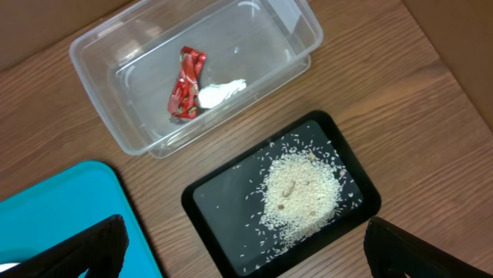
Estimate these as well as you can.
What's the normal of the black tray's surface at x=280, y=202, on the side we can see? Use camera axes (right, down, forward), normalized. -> [-0.01, -0.08, -1.00]
